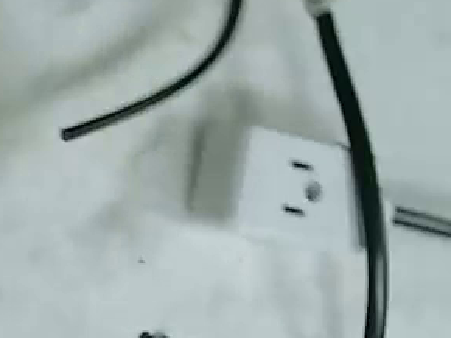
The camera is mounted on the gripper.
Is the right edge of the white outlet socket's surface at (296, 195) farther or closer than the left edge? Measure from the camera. farther
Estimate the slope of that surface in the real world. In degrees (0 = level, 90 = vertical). 4°
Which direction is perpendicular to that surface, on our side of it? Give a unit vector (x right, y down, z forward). (0.60, -0.10, -0.79)
